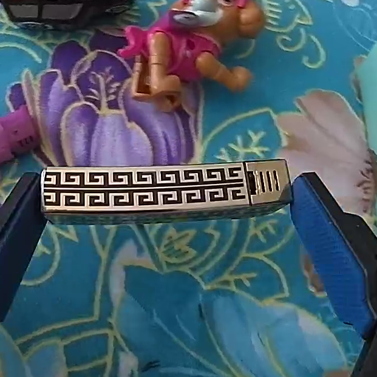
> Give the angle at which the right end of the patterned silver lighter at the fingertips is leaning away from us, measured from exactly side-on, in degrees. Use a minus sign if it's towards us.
7
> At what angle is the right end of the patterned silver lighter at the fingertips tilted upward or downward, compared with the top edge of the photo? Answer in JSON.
{"direction": "up", "degrees": 3}
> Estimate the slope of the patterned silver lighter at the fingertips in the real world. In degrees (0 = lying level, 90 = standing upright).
1°
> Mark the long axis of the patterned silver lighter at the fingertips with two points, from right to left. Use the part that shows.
(291, 184) and (41, 196)
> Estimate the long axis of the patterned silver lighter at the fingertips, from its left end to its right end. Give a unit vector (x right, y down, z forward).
[0.98, -0.06, 0.17]
